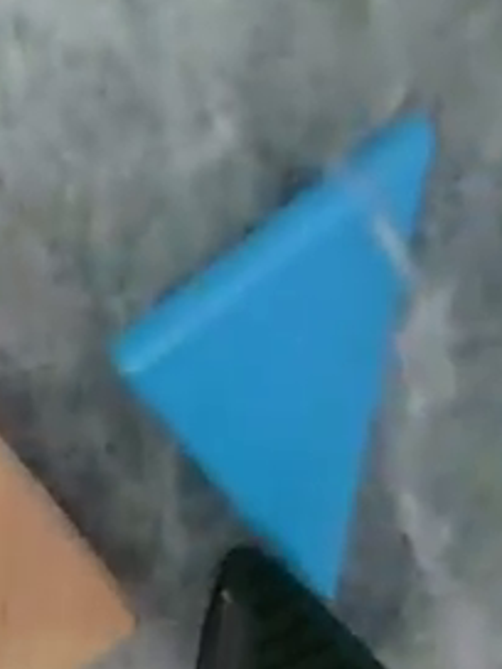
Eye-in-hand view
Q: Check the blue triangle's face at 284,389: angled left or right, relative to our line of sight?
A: Right.
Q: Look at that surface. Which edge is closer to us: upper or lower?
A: Upper.
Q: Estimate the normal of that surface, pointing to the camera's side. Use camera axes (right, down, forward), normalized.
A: (0.21, 0.36, -0.91)
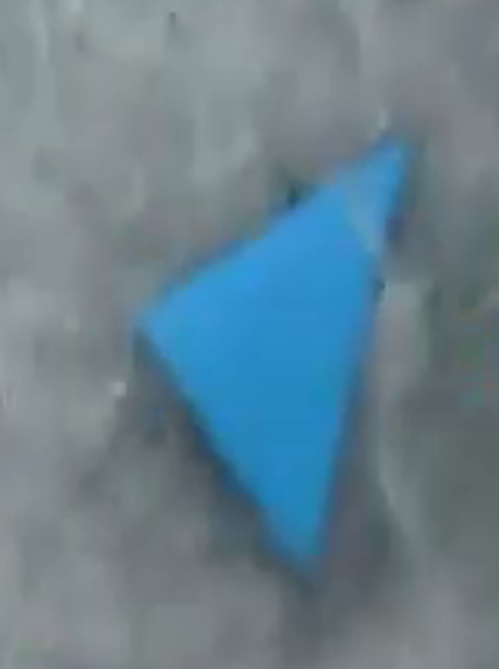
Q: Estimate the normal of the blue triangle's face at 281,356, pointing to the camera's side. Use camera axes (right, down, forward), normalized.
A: (0.13, 0.11, -0.99)
